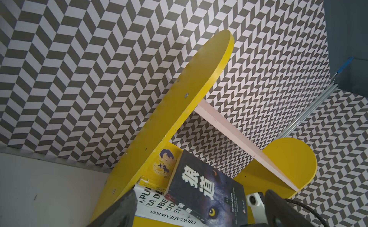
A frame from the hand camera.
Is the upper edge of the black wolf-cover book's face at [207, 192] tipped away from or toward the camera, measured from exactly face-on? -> Away from the camera.
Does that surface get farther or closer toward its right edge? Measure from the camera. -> Farther.
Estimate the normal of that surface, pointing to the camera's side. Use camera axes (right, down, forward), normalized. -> [0.61, -0.62, -0.49]
